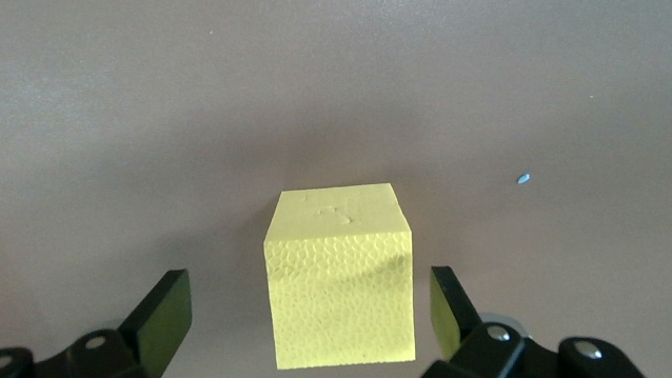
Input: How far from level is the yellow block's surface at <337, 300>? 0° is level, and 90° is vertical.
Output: 2°
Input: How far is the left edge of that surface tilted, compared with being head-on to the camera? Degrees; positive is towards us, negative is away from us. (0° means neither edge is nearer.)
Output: -1
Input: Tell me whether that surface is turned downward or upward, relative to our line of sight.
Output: down
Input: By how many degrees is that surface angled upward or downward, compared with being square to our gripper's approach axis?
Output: 2° down
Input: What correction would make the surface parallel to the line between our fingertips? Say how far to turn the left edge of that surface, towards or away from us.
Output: turn it 2° towards us
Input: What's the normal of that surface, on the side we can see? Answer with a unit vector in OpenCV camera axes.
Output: [-0.02, 0.29, -0.96]
